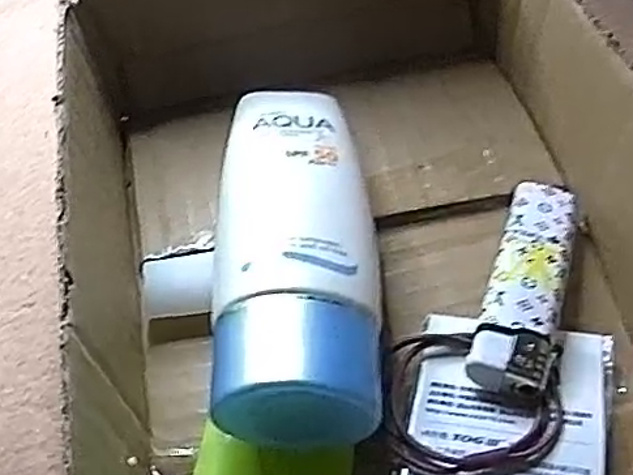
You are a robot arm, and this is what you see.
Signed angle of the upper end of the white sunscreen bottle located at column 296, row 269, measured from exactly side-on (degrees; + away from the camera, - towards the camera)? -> 49
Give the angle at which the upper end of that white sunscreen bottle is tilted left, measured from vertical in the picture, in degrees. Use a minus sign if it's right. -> 3
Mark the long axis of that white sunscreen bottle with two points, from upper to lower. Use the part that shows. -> column 280, row 91 and column 301, row 448
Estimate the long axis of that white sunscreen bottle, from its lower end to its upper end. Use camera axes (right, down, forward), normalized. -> (-0.06, -0.66, 0.74)
